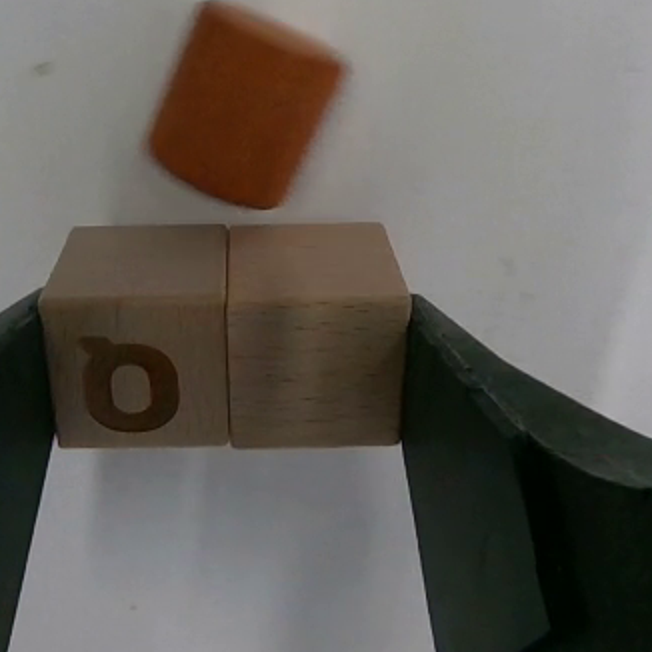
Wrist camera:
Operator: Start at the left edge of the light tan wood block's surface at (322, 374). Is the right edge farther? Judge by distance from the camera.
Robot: Yes.
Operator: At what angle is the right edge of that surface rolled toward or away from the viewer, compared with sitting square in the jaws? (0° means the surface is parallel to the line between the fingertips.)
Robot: Away from the viewer by 3 degrees.
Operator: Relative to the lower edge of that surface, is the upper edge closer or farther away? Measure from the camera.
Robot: Closer.
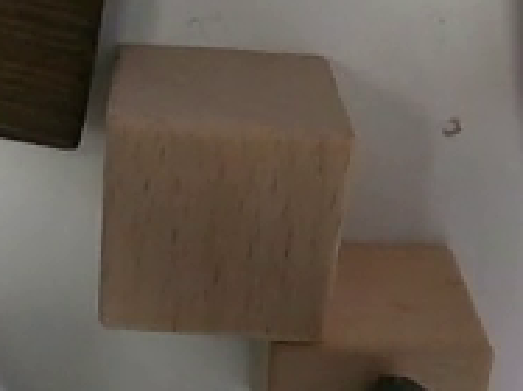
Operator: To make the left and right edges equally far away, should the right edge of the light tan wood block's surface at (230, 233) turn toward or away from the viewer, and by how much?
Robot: Turn it toward the viewer by 2 degrees.
